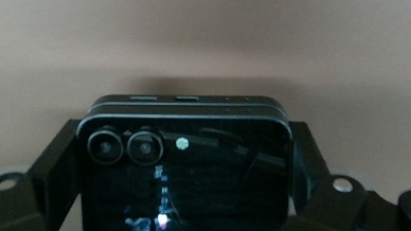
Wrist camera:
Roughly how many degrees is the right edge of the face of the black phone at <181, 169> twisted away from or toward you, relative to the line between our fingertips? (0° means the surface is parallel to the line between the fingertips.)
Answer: 2 deg away from me
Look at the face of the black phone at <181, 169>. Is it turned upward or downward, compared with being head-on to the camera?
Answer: Downward
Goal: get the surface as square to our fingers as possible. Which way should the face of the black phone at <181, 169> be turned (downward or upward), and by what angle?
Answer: Turn it 2 deg upward
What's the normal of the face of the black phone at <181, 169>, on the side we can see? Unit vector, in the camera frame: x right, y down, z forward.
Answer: [0.02, 0.42, -0.91]
